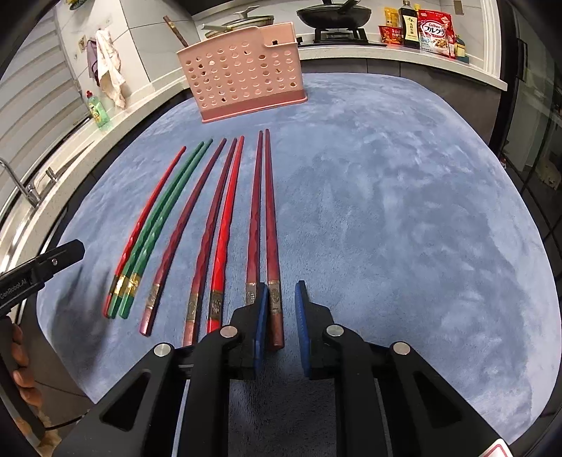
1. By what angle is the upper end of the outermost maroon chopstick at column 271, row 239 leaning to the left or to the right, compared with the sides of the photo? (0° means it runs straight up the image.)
3° to the left
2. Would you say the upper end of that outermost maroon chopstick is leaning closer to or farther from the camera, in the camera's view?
Farther from the camera
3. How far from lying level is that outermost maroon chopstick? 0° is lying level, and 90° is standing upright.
0°
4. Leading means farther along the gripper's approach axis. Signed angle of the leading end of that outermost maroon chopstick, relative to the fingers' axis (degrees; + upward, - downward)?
38
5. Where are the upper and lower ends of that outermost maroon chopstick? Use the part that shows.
column 266, row 129 and column 278, row 350
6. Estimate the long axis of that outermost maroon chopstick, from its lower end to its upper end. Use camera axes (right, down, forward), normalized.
(-0.07, -0.77, 0.63)
